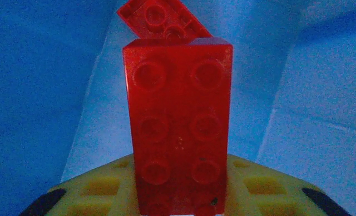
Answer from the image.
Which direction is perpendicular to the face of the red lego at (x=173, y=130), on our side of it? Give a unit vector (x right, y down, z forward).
x=0.05, y=0.36, z=-0.93
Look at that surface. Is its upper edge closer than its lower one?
yes
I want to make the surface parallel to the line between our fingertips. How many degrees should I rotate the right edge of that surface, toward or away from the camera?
turn it toward the camera by 4 deg
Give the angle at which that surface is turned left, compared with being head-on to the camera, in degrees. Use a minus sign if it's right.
-2
